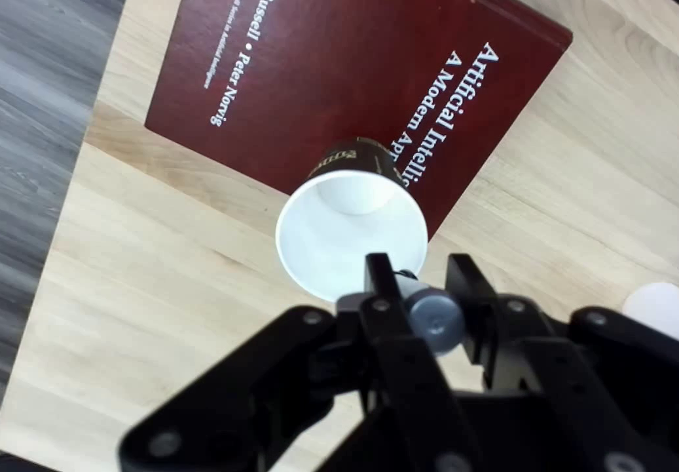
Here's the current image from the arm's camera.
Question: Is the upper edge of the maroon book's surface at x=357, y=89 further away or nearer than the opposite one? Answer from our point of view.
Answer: nearer

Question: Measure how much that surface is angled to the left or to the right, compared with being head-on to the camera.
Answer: to the left by 2 deg

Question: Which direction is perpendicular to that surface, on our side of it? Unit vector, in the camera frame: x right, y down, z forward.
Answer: (-0.06, 0.51, -0.86)

